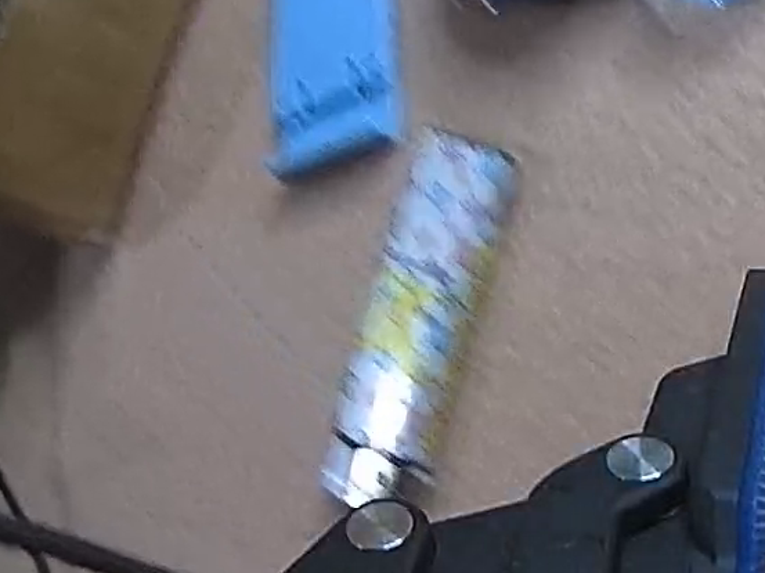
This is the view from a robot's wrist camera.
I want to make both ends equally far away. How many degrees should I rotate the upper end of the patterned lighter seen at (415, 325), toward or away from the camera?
Turn it away from the camera by 9°

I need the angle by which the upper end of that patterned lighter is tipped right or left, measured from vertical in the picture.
Right by 16°

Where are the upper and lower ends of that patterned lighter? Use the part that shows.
(476, 138) and (366, 514)

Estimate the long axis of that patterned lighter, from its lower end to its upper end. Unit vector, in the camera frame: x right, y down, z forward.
[0.32, -0.94, -0.13]

